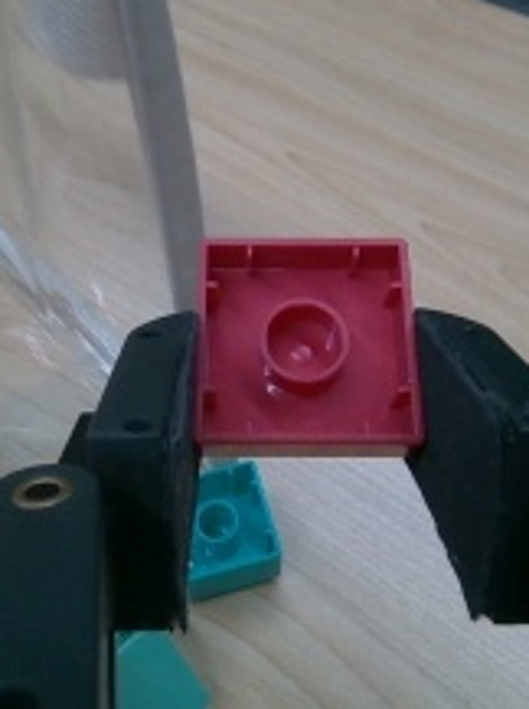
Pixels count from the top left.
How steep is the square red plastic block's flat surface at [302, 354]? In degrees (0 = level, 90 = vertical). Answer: 11°
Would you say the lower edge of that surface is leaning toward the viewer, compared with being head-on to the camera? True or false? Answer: true
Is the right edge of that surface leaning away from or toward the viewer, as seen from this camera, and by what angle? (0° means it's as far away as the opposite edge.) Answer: 2° away
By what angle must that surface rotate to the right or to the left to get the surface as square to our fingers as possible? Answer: turn it 3° right
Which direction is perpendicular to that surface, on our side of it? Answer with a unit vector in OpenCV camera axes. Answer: x=-0.01, y=-0.40, z=-0.92
